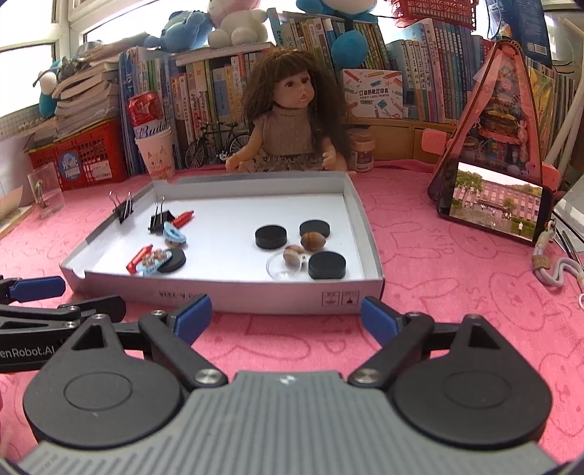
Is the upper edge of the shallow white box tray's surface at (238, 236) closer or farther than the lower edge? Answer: Farther.
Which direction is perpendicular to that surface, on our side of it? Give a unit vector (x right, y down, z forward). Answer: (-0.04, -0.84, -0.54)
